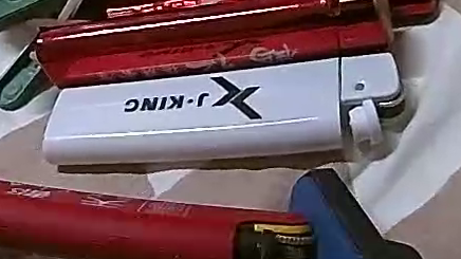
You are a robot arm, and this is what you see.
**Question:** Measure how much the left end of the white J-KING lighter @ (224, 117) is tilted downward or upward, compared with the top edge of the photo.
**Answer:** 7 deg downward.

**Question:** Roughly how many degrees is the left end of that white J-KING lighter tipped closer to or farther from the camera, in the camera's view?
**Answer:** 15 deg farther from the camera.

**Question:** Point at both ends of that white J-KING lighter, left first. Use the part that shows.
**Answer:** (41, 135) and (405, 91)

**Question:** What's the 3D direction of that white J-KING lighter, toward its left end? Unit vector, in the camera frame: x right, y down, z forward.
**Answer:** (-0.97, 0.10, 0.23)

